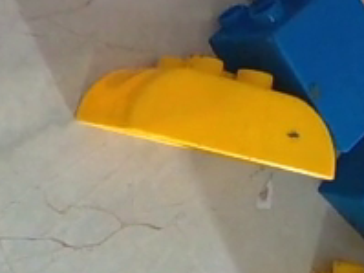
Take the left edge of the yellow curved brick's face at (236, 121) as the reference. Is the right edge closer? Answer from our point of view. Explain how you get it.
Normal (right, down, forward): x=0.50, y=0.07, z=-0.86
Result: no
